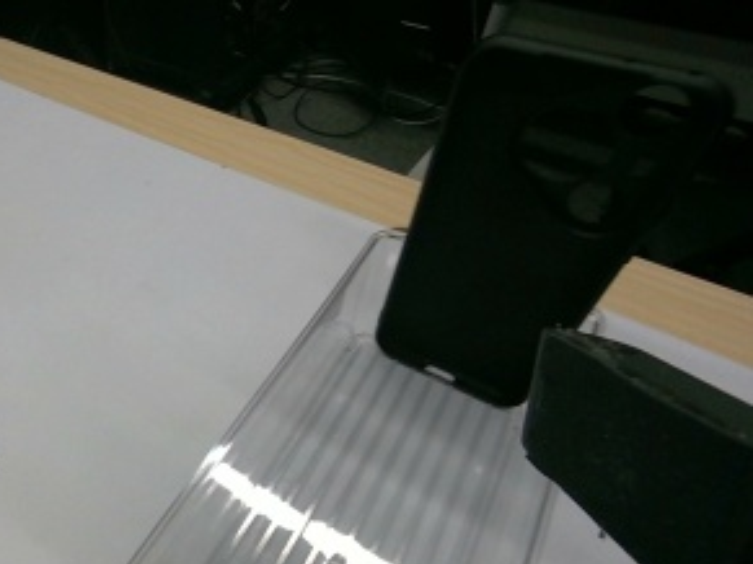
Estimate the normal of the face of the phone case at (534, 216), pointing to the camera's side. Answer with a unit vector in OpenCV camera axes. [-0.32, 0.58, -0.75]
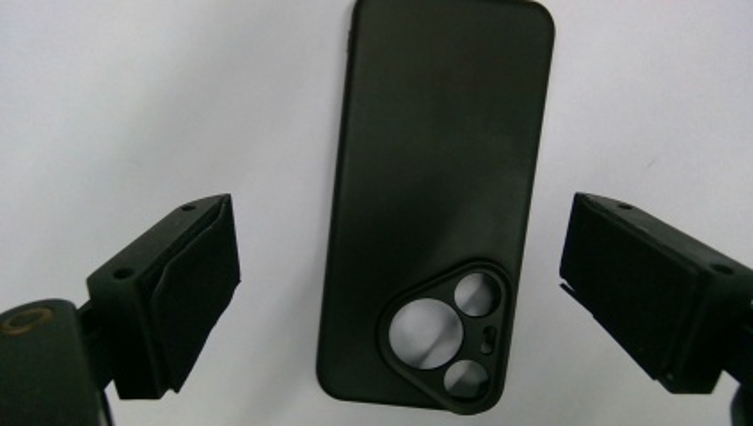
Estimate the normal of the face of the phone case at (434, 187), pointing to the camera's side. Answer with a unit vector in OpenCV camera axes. [0.01, 0.08, -1.00]
